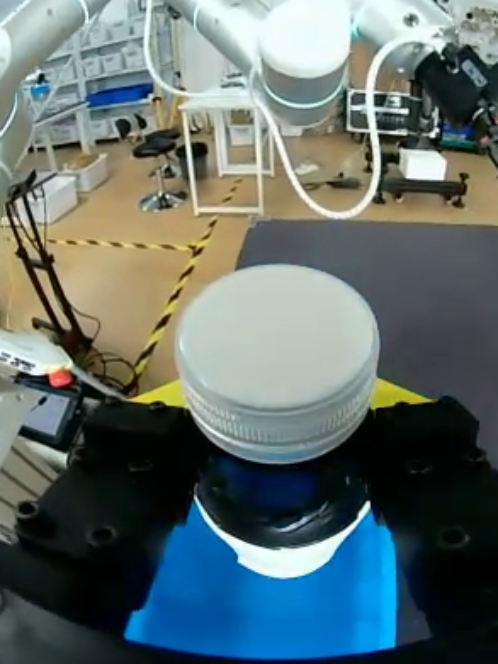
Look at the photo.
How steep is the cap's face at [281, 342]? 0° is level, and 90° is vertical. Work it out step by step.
Normal (right, down, forward): (-0.08, -0.56, -0.83)
Up: (-0.09, -0.69, -0.72)
Result: 10°
